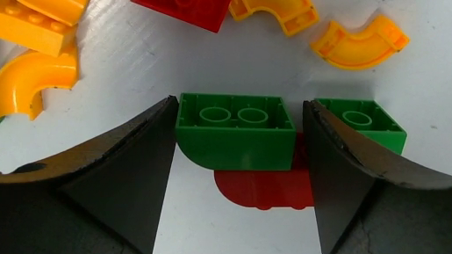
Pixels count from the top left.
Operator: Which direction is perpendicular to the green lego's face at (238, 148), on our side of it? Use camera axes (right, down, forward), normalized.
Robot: x=0.01, y=0.50, z=-0.87
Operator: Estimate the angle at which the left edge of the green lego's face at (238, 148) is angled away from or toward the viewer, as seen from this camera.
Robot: Toward the viewer by 3°
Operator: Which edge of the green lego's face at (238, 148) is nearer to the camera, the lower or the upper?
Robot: The upper edge
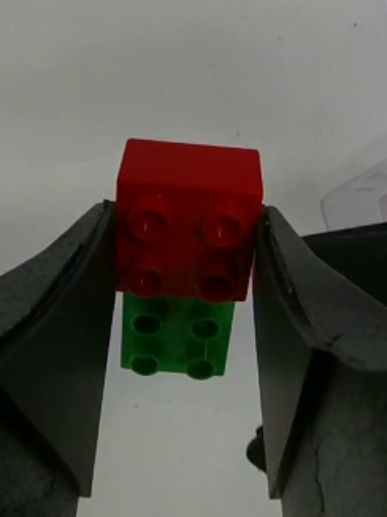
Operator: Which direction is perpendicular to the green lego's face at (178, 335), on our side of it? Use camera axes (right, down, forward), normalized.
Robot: x=-0.03, y=0.70, z=-0.71
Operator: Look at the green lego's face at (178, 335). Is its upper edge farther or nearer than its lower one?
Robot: Nearer
